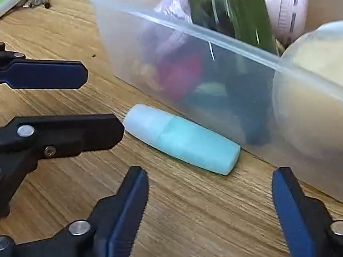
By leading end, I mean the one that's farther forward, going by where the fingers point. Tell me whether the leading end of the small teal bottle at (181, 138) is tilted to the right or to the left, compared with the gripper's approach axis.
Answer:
left
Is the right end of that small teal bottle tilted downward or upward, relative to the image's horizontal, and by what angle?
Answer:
down by 25°
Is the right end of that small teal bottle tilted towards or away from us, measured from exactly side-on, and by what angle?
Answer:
towards by 20°
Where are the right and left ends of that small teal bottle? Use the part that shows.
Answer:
(235, 163) and (127, 113)
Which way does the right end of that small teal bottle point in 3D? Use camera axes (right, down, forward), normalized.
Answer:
(0.84, 0.39, -0.38)
